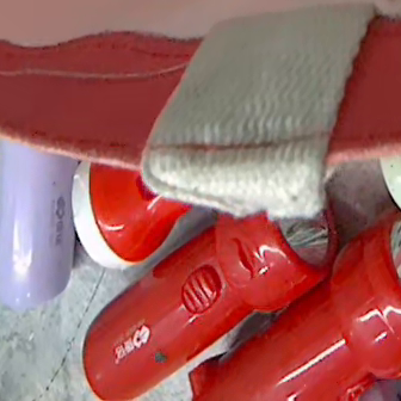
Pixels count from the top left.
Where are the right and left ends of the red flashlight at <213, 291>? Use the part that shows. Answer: <332, 229> and <82, 359>
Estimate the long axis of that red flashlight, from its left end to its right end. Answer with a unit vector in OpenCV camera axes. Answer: [0.75, -0.32, -0.58]
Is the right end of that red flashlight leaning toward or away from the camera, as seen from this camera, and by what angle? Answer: 37° toward
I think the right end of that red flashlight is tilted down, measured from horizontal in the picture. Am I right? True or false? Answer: False
